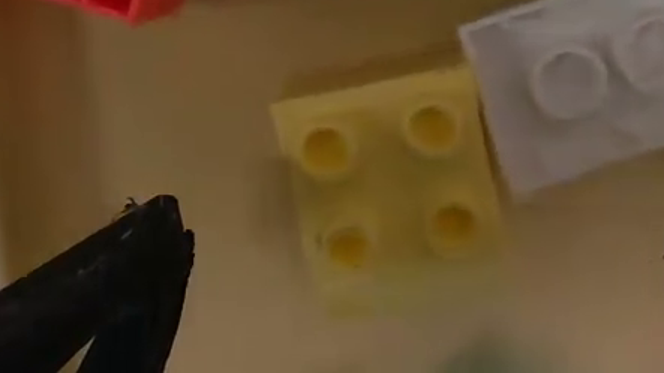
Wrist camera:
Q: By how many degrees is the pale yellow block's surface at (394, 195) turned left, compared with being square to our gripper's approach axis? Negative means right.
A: -3
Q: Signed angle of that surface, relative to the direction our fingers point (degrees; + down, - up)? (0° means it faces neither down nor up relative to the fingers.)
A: -23
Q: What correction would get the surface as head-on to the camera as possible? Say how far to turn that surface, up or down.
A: Turn it 20 degrees up.
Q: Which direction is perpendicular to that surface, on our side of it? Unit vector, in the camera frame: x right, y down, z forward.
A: (-0.10, 0.33, -0.94)
